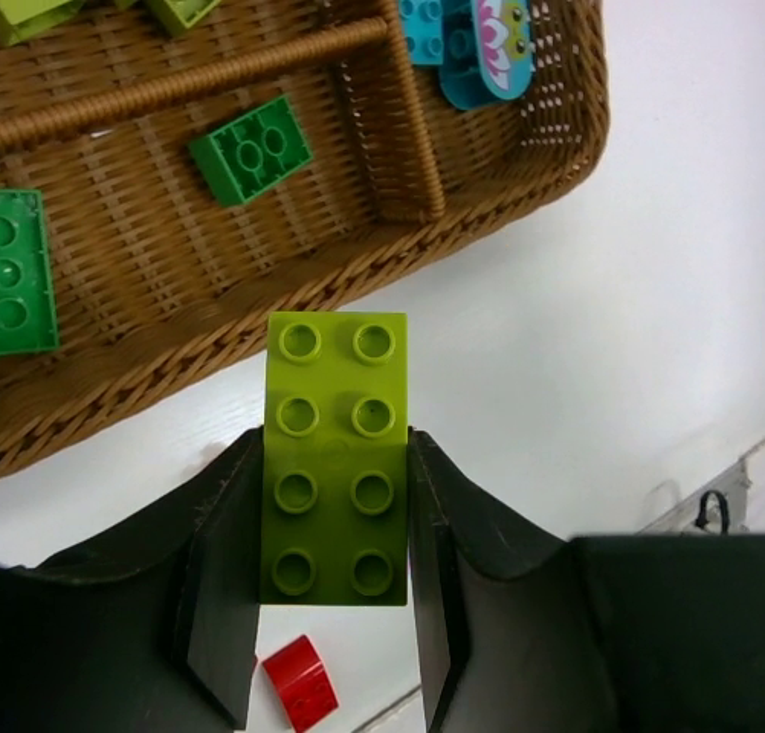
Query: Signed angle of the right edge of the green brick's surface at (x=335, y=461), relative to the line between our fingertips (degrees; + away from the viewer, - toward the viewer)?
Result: 2
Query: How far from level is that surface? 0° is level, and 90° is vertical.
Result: 38°.
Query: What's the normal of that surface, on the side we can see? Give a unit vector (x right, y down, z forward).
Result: (0.07, -0.18, -0.98)
